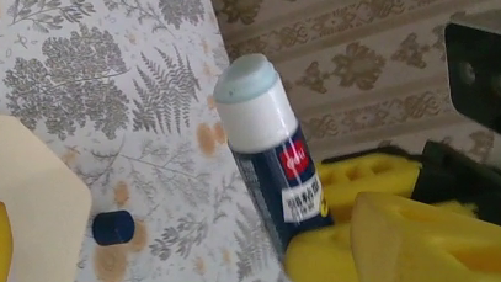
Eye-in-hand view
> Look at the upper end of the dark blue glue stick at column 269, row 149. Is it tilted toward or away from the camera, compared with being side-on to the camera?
toward the camera
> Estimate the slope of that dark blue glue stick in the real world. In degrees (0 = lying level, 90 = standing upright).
2°
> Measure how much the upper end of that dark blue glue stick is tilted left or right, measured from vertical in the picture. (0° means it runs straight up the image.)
22° left
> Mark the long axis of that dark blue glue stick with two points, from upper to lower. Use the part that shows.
column 234, row 59 and column 309, row 248
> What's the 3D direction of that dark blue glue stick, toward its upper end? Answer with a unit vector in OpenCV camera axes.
x=-0.34, y=-0.85, z=-0.41
